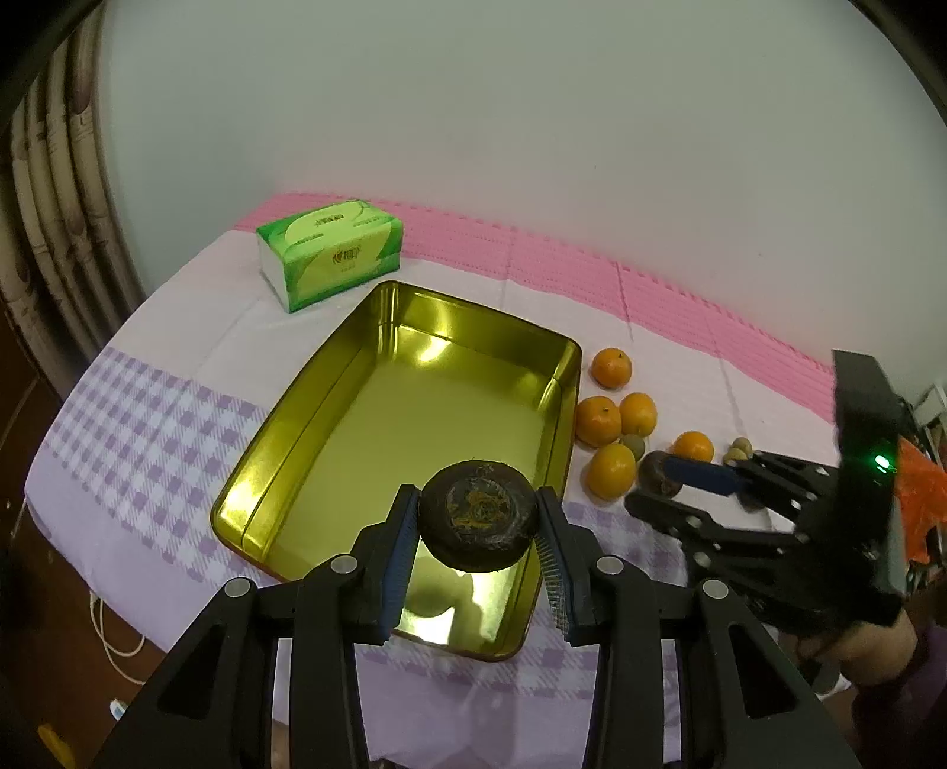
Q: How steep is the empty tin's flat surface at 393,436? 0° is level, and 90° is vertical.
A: 1°
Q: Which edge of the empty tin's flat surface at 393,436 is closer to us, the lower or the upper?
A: lower
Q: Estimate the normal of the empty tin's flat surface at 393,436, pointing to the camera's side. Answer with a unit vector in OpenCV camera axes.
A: (0.18, -0.62, -0.76)
